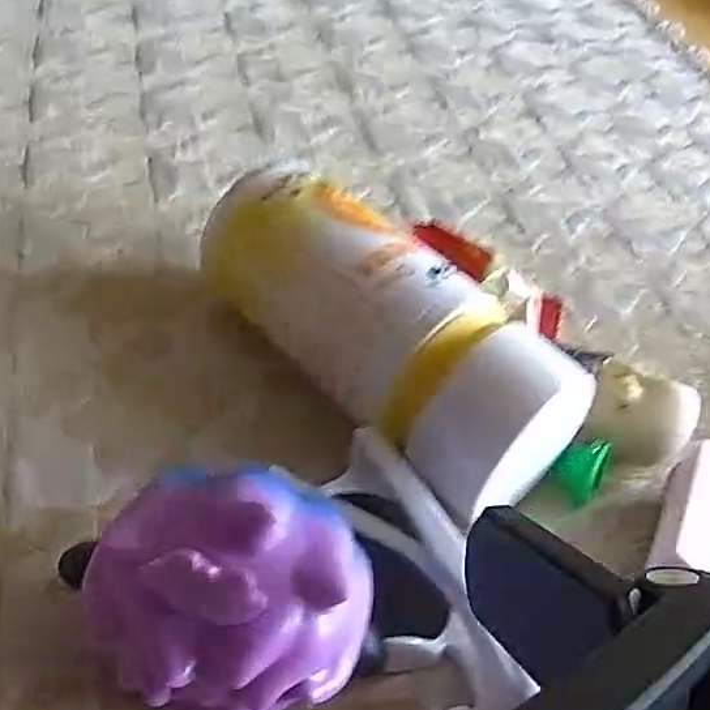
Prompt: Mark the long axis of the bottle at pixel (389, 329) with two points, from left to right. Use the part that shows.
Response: (229, 188) and (546, 472)

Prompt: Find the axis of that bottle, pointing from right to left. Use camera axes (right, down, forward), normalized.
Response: (-0.66, -0.61, 0.44)

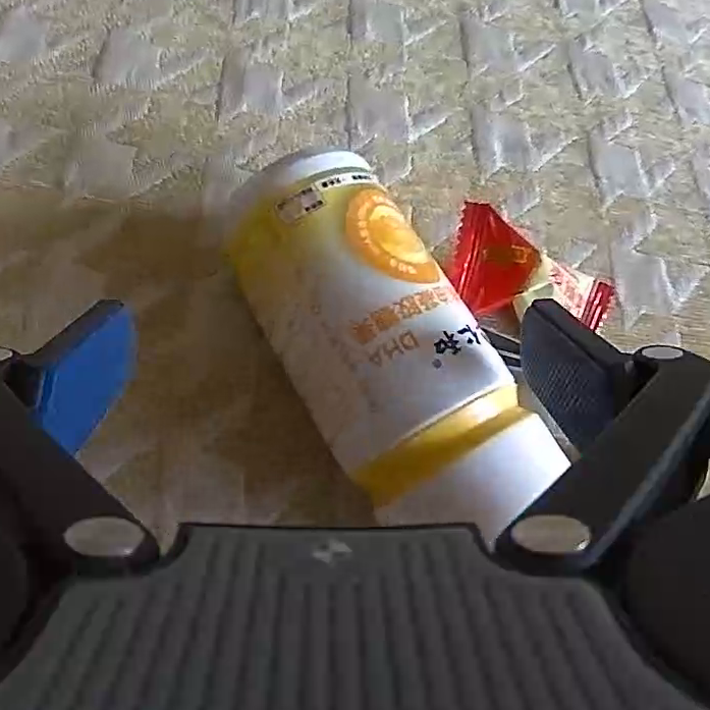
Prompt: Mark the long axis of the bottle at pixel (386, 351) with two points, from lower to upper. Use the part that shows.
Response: (504, 533) and (270, 165)

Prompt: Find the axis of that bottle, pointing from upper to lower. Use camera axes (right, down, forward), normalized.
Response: (0.50, 0.82, -0.26)

